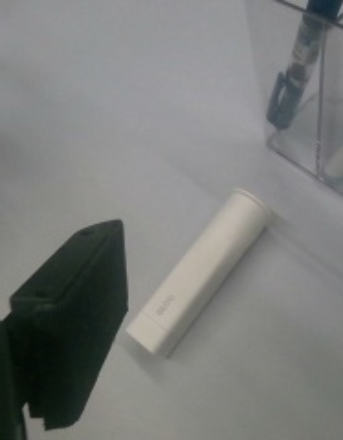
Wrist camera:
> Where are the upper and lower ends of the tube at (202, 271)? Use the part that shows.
(258, 198) and (143, 347)
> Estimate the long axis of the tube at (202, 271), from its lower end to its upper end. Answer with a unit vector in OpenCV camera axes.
x=0.62, y=-0.76, z=0.18
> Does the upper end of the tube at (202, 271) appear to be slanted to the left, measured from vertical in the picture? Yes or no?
no
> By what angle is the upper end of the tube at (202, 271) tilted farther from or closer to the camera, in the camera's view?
farther by 8°
